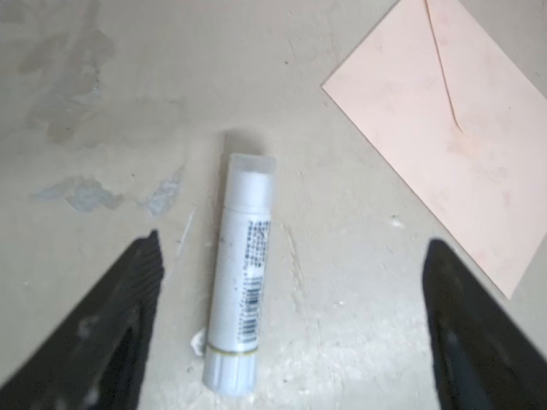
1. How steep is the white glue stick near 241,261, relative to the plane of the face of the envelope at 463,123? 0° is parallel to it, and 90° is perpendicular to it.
4°
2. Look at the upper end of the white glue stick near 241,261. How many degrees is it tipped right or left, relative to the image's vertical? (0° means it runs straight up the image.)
6° right
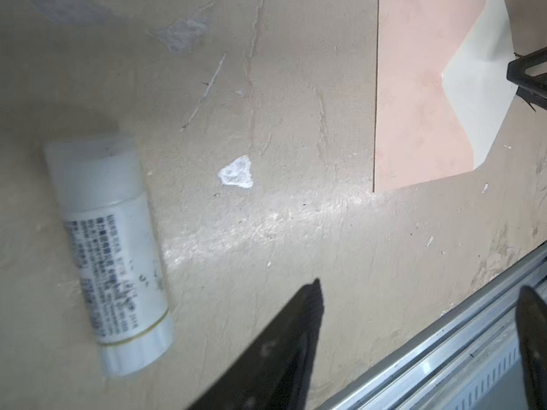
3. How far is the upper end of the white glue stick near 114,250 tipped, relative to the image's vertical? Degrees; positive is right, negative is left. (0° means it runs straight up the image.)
-11
